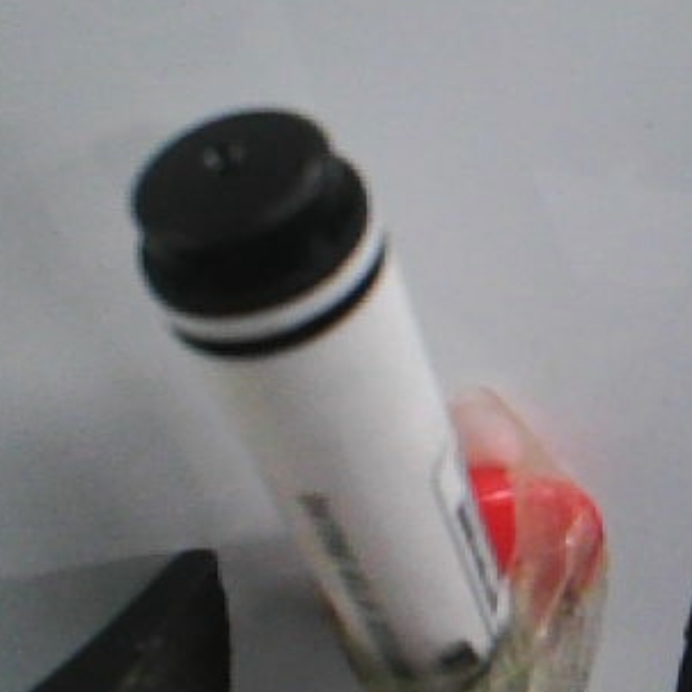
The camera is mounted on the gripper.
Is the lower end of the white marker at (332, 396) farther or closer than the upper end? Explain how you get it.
Ends: lower (455, 674); upper (208, 122)
Axis, upper to lower (right, down, forward): (0.29, 0.69, 0.66)
Result: Farther.
